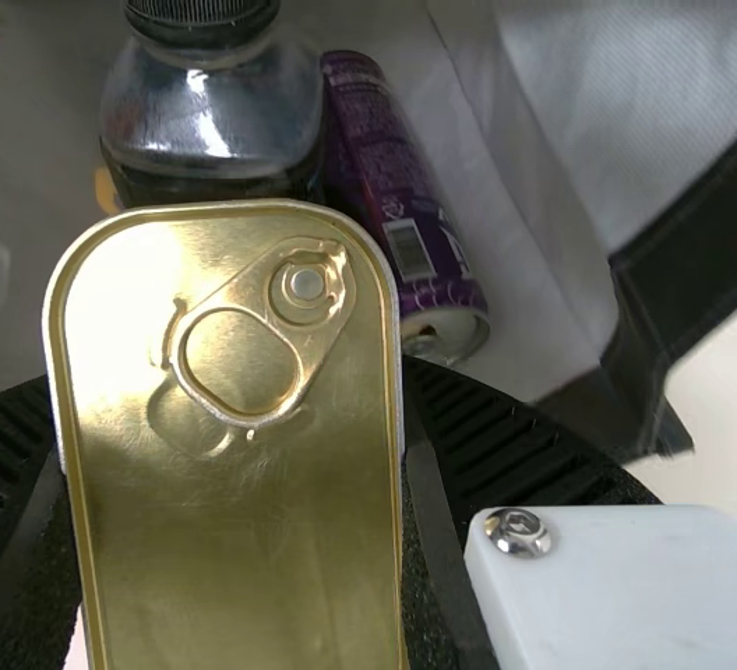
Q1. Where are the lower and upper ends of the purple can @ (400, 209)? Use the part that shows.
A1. (465, 358) and (330, 51)

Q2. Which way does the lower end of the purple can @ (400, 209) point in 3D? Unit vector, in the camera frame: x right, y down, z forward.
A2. x=0.29, y=0.85, z=-0.44

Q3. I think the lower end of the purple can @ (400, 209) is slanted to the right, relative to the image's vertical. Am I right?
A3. Yes

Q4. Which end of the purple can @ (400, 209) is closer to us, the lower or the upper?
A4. Lower

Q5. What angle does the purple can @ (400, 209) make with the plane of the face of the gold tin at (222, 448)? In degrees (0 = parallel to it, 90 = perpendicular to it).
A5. 33°

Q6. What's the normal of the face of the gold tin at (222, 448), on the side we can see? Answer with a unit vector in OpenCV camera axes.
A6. x=0.18, y=0.07, z=-0.98

